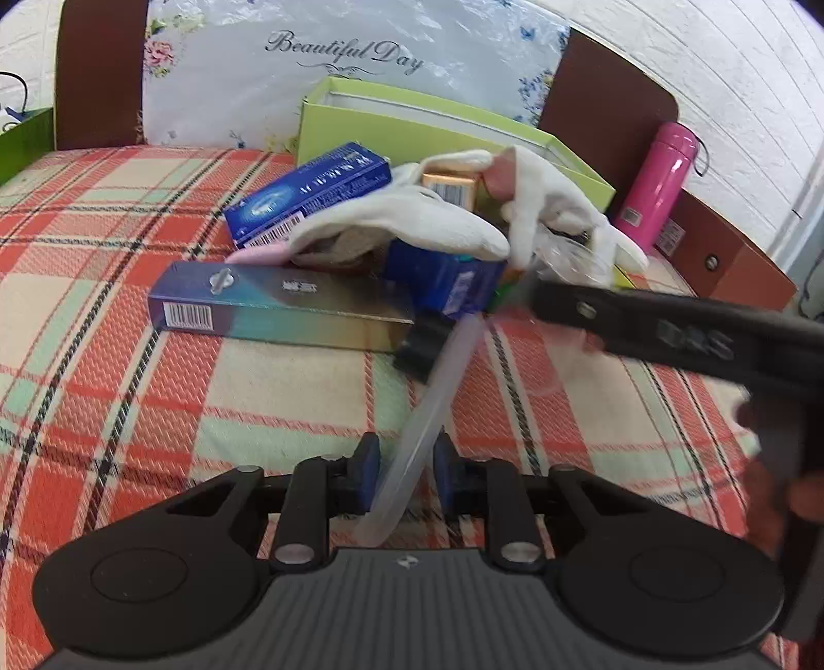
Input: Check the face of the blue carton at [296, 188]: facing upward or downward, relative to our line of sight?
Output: up
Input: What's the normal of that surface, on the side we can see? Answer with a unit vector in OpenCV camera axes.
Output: (-0.18, -0.57, -0.80)
